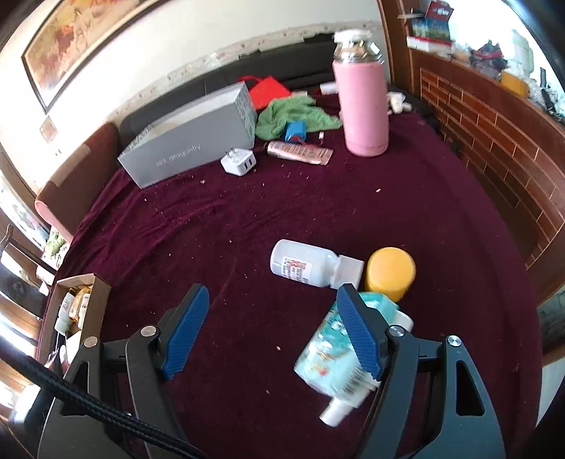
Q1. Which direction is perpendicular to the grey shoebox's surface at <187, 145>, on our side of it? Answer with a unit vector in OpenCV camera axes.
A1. [0.05, 0.77, -0.64]

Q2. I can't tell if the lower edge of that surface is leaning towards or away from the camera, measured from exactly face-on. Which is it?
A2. away

